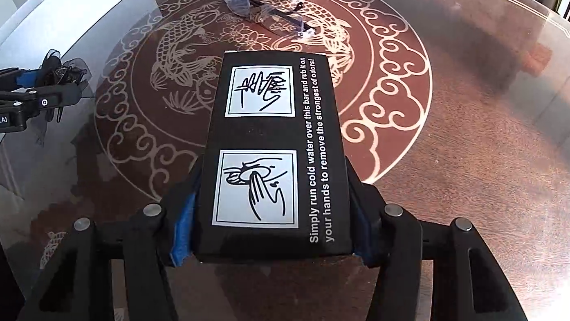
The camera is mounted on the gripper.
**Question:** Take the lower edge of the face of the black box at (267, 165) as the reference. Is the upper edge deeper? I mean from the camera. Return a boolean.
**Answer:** true

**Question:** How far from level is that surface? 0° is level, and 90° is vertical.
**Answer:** 7°

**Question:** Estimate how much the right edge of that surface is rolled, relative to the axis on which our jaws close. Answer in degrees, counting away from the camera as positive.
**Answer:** 0

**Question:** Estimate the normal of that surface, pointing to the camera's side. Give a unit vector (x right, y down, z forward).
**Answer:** (0.04, -0.43, -0.90)

